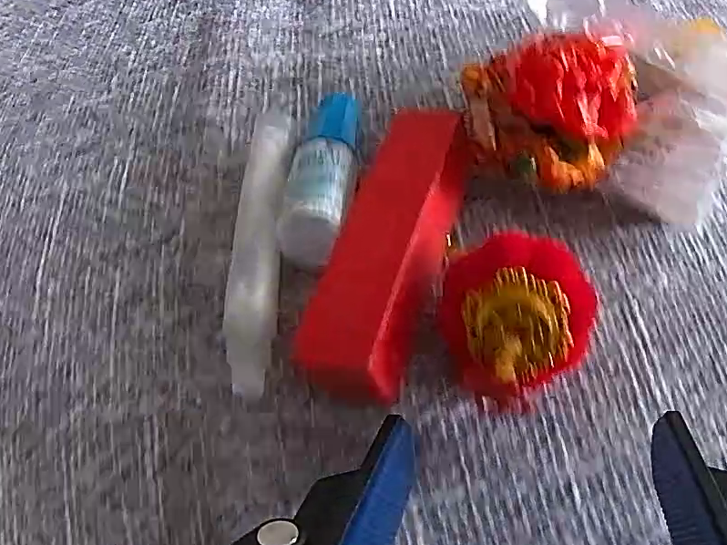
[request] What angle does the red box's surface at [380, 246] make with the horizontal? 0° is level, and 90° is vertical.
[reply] 9°
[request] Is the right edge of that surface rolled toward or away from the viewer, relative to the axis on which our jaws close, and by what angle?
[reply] Away by 2°
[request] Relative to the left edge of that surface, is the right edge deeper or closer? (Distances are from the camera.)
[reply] Closer
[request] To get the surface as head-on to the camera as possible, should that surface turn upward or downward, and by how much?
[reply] Turn it down by 34°
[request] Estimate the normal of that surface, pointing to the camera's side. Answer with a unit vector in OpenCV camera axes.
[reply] [-0.21, -0.51, -0.83]
